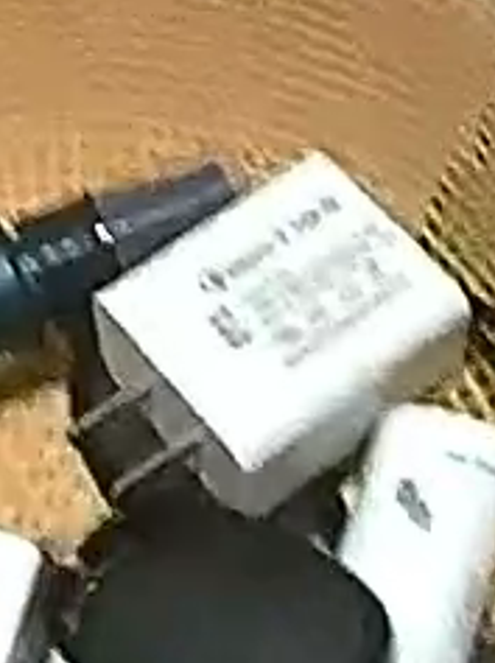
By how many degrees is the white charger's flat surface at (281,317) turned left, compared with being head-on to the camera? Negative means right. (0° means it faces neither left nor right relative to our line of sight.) -1
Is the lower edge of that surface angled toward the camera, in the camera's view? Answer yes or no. Yes
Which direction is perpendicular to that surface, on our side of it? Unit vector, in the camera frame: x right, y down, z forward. [-0.01, -0.46, -0.89]
